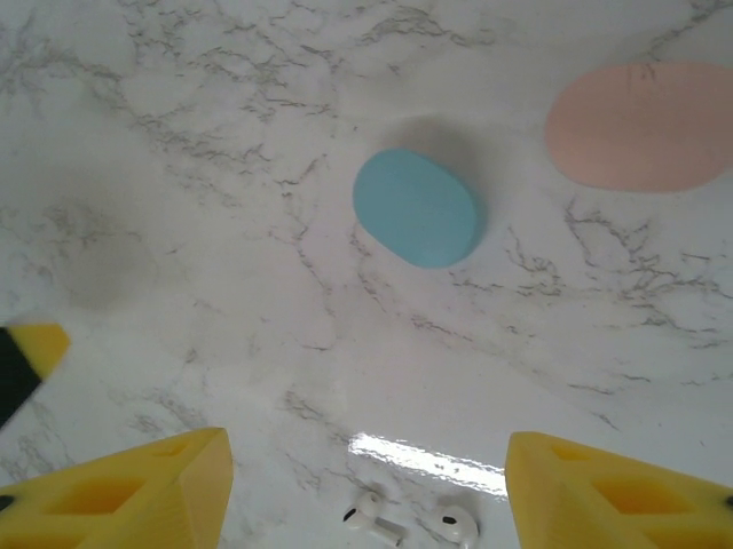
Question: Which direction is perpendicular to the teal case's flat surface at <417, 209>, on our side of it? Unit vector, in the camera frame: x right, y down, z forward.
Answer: x=-0.50, y=0.15, z=-0.85

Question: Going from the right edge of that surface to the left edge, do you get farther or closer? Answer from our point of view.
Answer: farther

